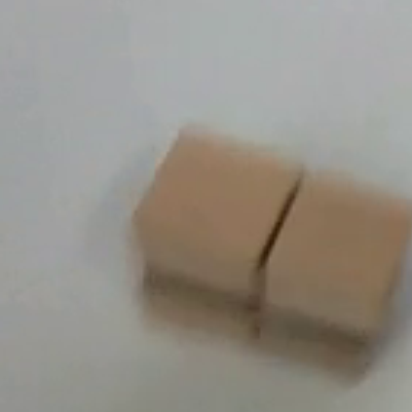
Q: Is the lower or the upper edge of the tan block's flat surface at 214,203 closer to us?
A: Lower.
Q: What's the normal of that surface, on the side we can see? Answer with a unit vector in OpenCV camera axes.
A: x=0.04, y=-0.43, z=-0.90
